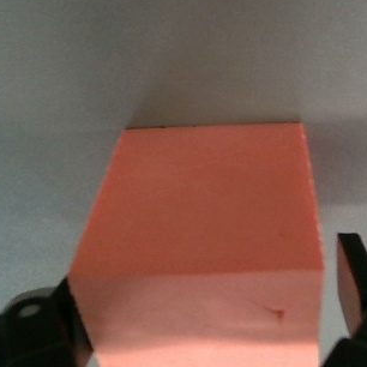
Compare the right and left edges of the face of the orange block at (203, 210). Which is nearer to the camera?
The right edge.
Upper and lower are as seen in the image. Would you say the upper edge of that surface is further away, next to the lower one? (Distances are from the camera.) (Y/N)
Y
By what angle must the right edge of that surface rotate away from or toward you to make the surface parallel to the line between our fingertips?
Turn it 3 degrees away from me.
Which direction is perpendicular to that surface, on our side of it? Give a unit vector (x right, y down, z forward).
(-0.15, -0.74, -0.66)
